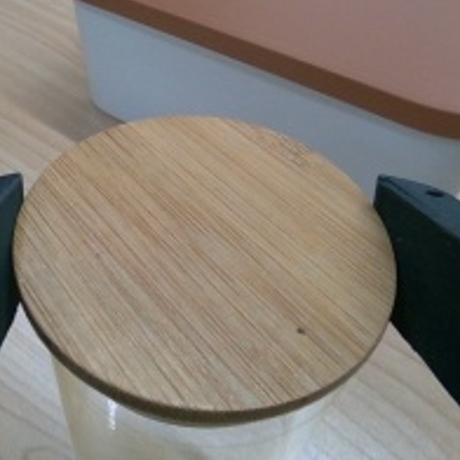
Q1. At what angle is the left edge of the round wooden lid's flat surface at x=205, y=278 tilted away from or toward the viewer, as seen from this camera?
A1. toward the viewer by 6°

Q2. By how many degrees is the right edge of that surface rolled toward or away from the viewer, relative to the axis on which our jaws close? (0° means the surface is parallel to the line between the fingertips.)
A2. 0°

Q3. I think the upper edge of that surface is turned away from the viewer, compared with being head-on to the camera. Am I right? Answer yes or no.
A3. yes

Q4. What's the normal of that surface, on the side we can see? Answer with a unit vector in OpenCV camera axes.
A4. [0.11, -0.66, -0.74]

